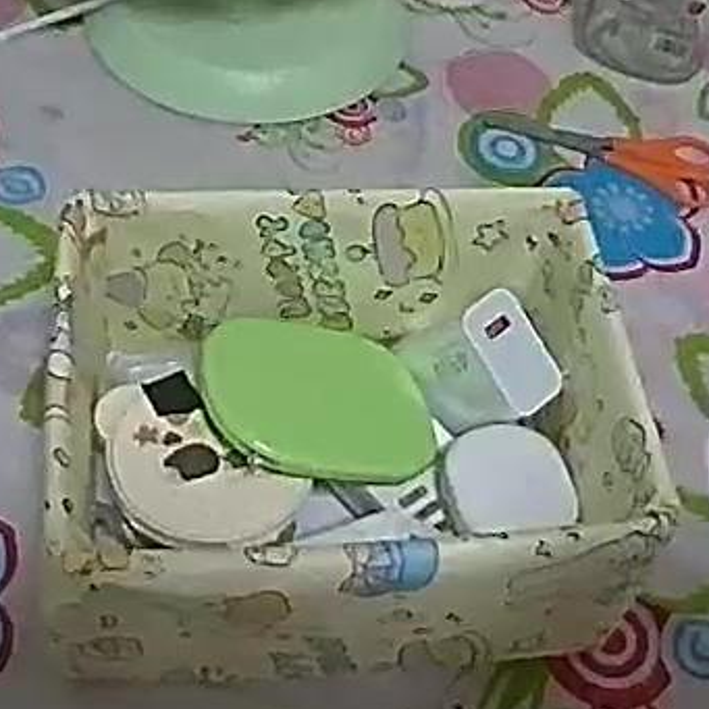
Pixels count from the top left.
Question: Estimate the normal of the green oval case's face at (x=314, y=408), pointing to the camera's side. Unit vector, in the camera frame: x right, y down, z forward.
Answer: x=0.46, y=-0.62, z=-0.64

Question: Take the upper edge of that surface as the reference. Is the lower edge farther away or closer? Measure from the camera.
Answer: Closer

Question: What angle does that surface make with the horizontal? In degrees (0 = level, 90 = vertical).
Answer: 21 deg

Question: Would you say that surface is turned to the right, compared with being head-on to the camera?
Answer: Yep

